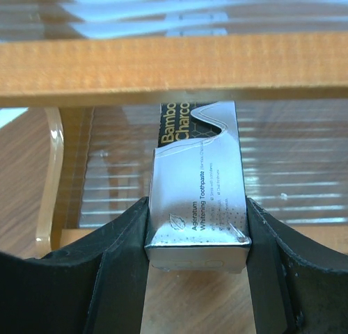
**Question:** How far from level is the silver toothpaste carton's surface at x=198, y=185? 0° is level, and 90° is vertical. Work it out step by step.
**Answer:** Normal (right, down, forward): x=-0.06, y=-0.54, z=-0.84
Up: x=-0.12, y=-0.37, z=-0.92
Result: 12 degrees

